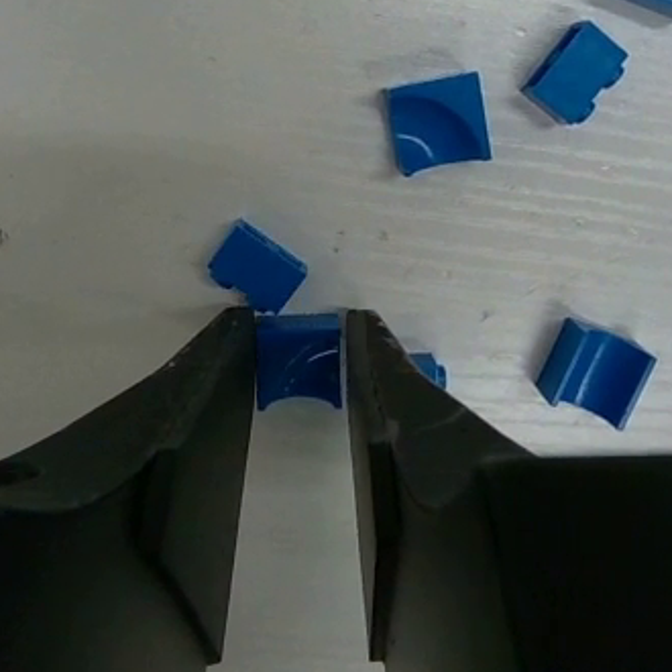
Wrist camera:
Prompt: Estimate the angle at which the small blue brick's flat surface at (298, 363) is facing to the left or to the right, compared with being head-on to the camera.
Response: 0°

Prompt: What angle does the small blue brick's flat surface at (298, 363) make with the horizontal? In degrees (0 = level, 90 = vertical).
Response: 4°

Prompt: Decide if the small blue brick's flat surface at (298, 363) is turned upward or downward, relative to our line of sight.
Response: downward

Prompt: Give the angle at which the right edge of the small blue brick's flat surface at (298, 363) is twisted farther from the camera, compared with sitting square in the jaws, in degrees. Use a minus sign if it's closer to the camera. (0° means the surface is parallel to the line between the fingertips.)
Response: 3

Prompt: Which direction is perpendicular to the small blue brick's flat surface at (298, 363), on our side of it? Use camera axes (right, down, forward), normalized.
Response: [0.04, 0.38, -0.92]

